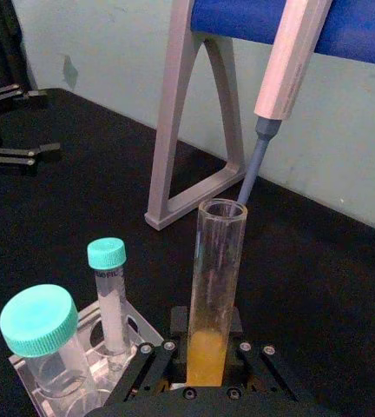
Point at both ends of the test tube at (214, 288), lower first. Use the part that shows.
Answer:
(203, 387) and (224, 199)
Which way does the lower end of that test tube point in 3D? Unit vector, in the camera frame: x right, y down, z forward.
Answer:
[-0.06, 0.91, 0.40]
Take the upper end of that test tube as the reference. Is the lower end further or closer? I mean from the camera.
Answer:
Further.
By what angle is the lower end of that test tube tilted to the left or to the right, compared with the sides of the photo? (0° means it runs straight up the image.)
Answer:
Left by 6 deg.
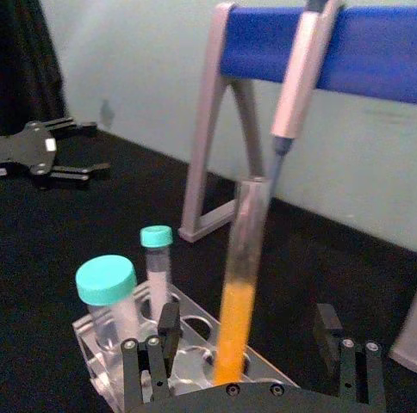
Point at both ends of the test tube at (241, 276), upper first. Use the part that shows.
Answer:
(255, 176) and (225, 386)
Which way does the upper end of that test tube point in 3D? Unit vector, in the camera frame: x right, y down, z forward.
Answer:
[0.10, -0.95, -0.29]
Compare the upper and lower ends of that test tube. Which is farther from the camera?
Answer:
Lower.
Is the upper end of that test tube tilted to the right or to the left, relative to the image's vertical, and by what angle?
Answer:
Right by 8 deg.
